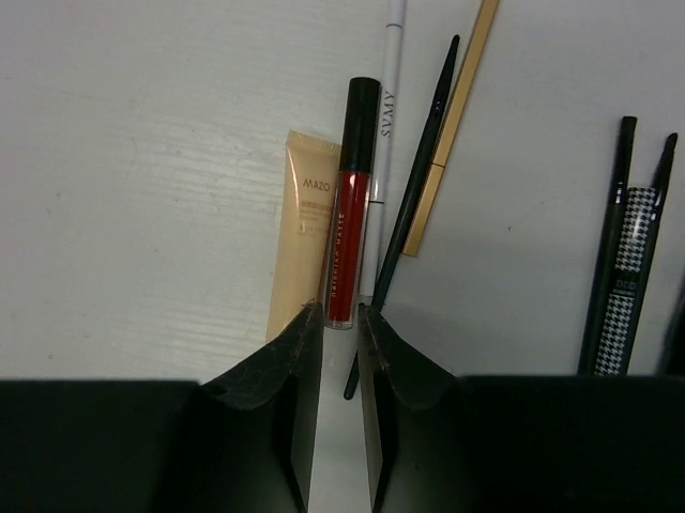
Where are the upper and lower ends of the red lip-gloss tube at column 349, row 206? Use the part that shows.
column 365, row 77 and column 335, row 328
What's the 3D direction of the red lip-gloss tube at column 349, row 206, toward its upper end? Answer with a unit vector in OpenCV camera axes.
(0.12, -0.99, -0.06)
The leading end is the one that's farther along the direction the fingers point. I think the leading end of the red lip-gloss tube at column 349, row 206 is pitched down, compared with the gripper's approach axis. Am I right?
No
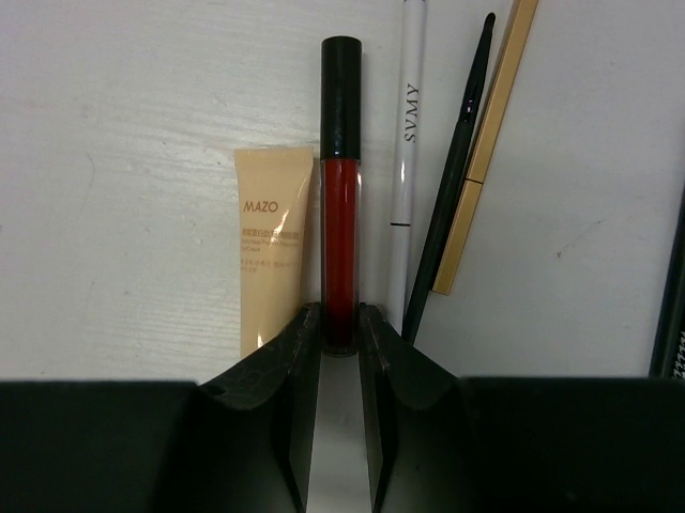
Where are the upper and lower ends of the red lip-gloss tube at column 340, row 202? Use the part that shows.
column 340, row 36 and column 340, row 355
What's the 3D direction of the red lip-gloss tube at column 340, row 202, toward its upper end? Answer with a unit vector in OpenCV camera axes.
(0.00, -1.00, -0.10)
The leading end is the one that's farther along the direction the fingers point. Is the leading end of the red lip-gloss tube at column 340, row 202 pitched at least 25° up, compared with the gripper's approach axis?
Yes
